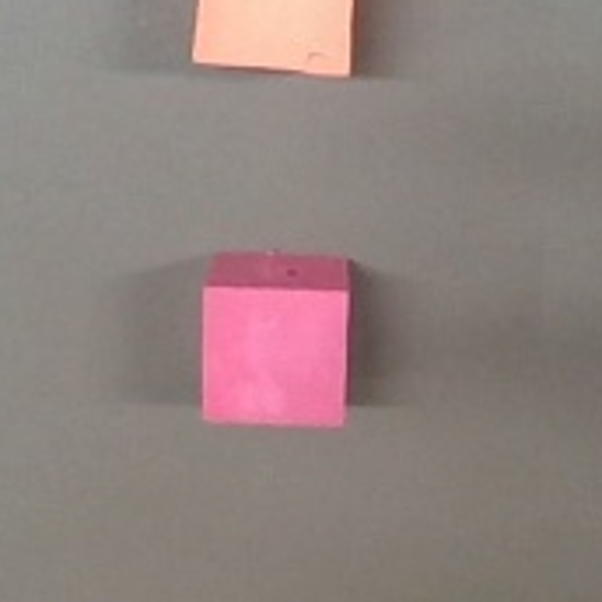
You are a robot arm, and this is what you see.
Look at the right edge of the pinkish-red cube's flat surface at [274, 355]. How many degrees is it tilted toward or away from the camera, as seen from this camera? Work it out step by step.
Normal (right, down, forward): (-0.03, 0.26, -0.97)
Result: 3° toward

